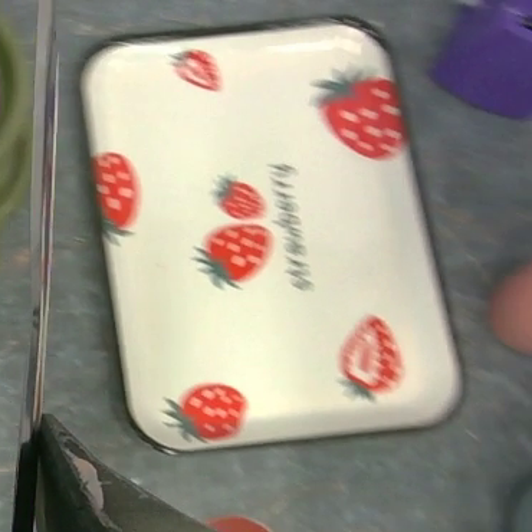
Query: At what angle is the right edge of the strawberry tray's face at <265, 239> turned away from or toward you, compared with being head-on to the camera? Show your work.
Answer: Normal (right, down, forward): [0.40, -0.26, -0.88]
Result: away by 25 degrees
